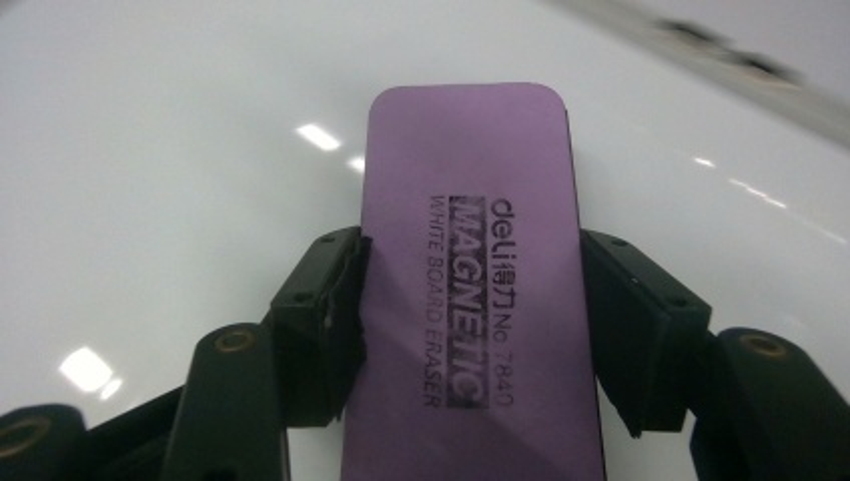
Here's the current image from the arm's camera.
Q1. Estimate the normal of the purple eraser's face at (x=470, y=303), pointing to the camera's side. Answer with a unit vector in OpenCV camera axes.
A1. [-0.06, -0.31, -0.95]

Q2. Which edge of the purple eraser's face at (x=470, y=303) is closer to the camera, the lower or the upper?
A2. lower

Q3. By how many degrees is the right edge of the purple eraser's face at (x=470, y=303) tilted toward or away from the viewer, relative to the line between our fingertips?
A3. 4° toward

